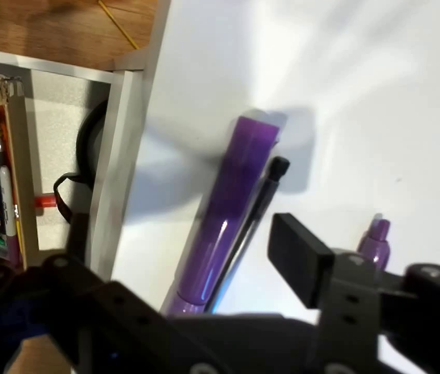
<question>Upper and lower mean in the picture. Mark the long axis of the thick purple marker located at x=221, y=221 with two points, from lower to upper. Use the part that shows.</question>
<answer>x=183, y=320 and x=259, y=121</answer>
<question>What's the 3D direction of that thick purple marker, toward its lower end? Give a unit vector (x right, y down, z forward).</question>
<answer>[-0.34, 0.94, 0.09]</answer>
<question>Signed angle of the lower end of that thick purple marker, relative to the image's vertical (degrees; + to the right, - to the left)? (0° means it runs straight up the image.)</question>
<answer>-21</answer>
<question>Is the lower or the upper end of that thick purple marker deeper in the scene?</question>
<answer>the lower end</answer>
